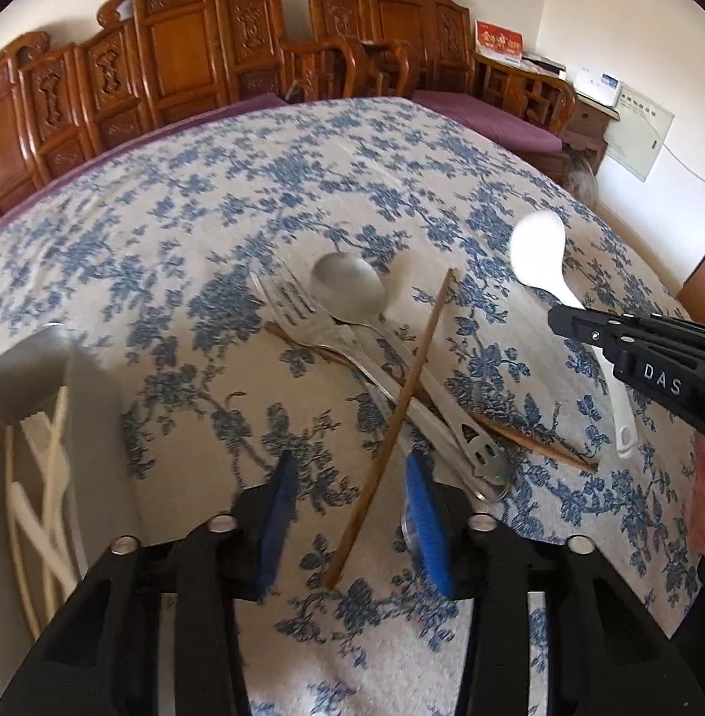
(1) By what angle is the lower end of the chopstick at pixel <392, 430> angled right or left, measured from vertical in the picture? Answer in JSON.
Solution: {"direction": "left", "degrees": 21}
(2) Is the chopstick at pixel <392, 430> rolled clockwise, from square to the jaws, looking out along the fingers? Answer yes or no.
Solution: yes
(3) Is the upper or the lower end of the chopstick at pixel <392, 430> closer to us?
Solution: lower
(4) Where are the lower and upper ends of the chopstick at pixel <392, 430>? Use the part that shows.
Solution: <325, 588> and <450, 268>
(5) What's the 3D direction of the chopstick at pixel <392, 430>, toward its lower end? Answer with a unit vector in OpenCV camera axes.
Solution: [-0.38, 0.77, -0.51]
